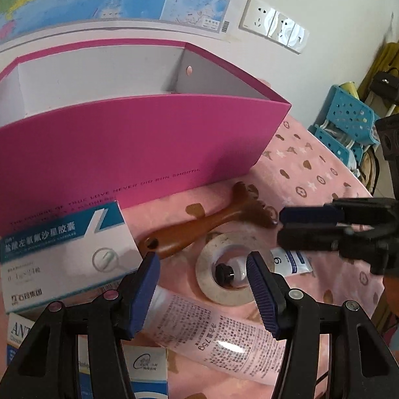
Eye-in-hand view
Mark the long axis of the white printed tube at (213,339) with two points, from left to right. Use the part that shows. (146,303) and (285,364)
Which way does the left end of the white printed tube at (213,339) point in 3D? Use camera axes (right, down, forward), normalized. [-0.86, -0.51, 0.09]
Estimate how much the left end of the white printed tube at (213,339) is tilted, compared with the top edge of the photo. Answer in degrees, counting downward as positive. -24
